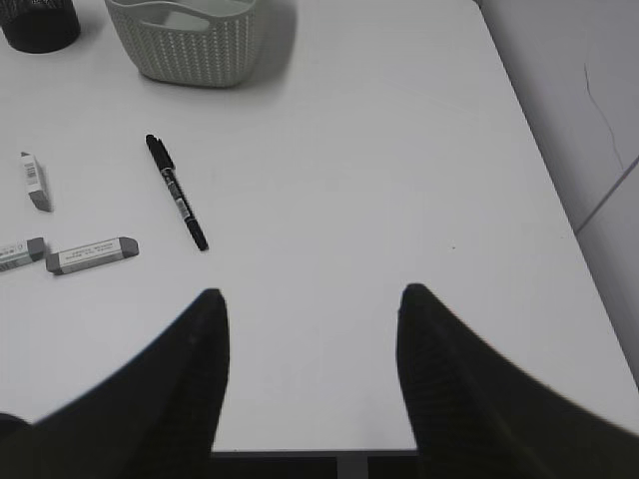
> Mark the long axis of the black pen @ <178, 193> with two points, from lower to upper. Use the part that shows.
<203, 250> and <150, 133>
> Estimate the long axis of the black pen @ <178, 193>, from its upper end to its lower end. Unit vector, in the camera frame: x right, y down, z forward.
[0.46, 0.75, -0.48]
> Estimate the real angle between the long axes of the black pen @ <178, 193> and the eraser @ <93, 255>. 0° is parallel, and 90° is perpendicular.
85 deg.
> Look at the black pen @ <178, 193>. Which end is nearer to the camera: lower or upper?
Lower.
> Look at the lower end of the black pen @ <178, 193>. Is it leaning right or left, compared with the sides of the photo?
Right.
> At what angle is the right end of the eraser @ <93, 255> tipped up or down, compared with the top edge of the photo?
15 deg up.
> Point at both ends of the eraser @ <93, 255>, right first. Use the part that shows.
<137, 243> and <46, 268>
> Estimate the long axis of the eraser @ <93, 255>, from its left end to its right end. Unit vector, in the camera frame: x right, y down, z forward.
[0.92, -0.28, 0.28]
